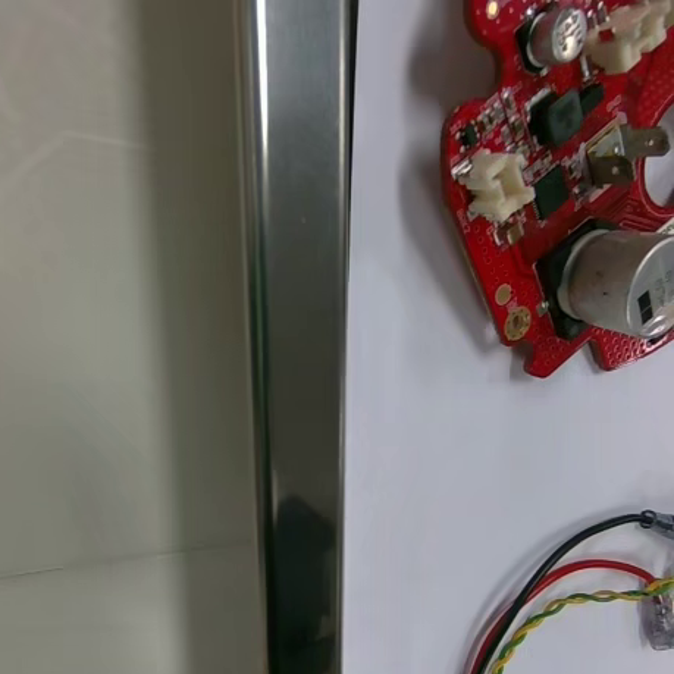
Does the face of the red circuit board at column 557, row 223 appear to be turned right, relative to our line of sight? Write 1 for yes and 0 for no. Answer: 1
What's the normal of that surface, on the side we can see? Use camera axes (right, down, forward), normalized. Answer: x=0.38, y=0.12, z=-0.92
